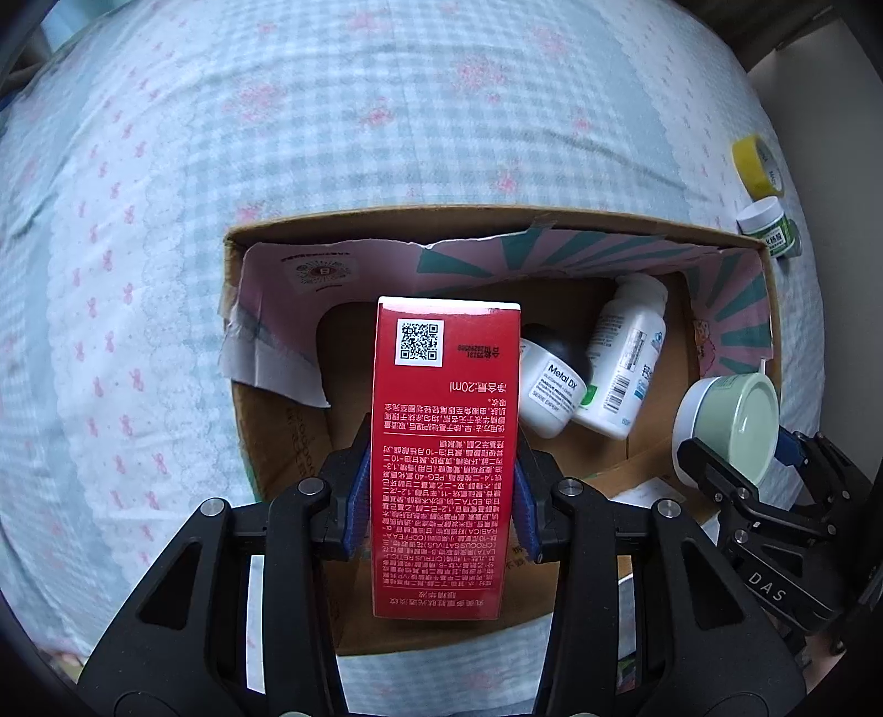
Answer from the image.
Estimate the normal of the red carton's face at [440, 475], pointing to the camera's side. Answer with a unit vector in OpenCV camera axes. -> x=0.07, y=-0.04, z=-1.00
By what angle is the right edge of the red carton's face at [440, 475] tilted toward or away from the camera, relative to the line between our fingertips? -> away by 3 degrees
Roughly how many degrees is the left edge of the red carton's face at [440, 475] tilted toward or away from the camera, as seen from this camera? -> toward by 4 degrees
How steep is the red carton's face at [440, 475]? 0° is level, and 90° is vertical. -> 9 degrees
